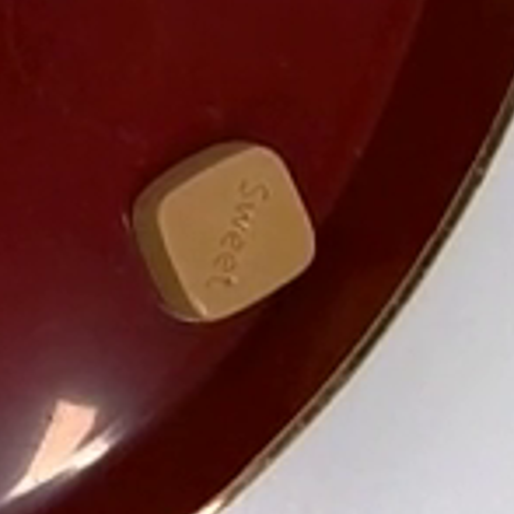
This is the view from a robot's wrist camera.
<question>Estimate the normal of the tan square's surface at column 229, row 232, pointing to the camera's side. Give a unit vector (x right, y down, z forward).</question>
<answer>(0.36, 0.07, -0.93)</answer>
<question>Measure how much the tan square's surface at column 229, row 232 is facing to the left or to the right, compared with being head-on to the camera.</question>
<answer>20 degrees right</answer>
